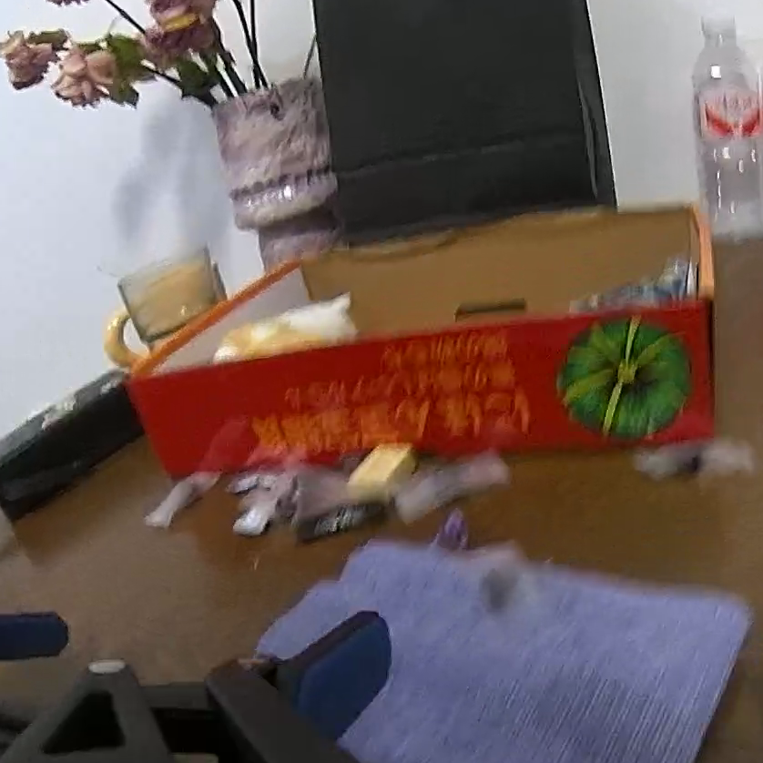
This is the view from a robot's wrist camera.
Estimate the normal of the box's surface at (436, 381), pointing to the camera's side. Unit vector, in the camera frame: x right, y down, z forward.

[-0.36, 0.47, -0.81]

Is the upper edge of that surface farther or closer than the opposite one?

Closer.

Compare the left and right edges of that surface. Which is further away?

The left edge.

